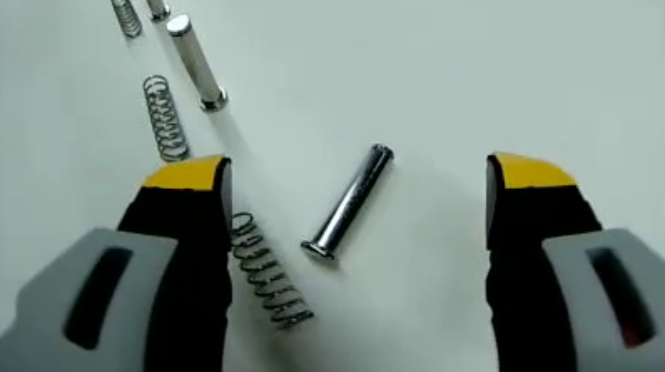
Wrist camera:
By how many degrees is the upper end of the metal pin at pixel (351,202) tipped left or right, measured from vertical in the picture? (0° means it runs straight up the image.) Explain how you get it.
Ends: upper (384,146); lower (315,257)
Result: 32° right
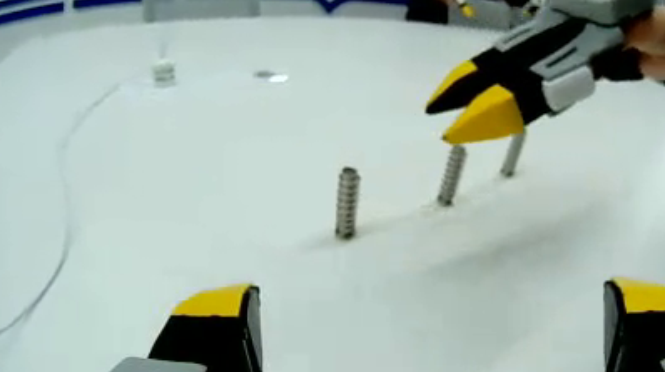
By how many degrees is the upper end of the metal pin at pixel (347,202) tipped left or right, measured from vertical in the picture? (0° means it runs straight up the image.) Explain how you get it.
Ends: upper (350,167); lower (344,238)
Result: 4° right
